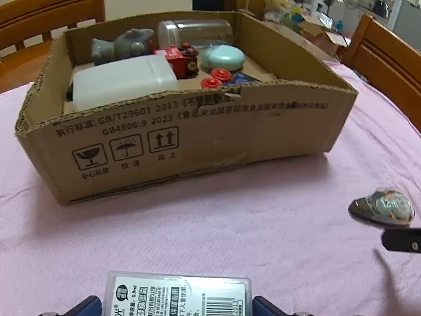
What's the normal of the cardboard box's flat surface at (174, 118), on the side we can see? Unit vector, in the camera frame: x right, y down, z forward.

[0.33, 0.68, -0.66]

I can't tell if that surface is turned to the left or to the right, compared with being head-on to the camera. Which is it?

right

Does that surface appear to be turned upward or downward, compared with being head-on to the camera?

down

